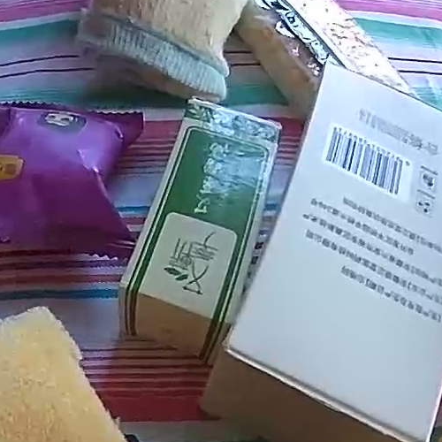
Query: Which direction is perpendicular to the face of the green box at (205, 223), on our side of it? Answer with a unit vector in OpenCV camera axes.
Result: [0.12, -0.53, -0.84]
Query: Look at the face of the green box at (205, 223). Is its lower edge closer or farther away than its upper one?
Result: closer
